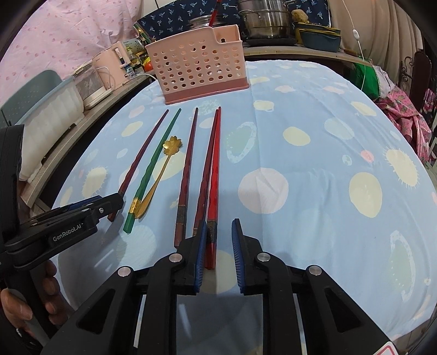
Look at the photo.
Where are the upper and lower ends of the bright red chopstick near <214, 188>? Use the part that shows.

<219, 106> and <210, 269>

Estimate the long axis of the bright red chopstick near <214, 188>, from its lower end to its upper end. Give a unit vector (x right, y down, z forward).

[0.03, -0.75, 0.66]

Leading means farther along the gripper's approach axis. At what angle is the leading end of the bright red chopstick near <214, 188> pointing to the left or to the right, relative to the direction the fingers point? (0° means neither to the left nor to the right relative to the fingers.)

2 degrees right.

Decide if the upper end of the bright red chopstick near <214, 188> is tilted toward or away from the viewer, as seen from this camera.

Away.

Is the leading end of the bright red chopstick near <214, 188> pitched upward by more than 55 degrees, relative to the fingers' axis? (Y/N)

N

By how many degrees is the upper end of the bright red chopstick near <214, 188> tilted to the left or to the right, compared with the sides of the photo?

3 degrees right.

